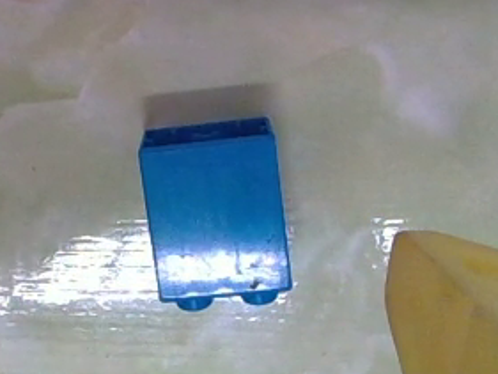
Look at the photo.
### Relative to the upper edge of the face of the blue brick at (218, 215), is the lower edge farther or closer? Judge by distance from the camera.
farther

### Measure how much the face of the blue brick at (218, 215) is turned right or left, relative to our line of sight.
2° right

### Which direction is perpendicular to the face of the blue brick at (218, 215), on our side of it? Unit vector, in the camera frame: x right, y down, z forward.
[0.07, 0.35, -0.93]

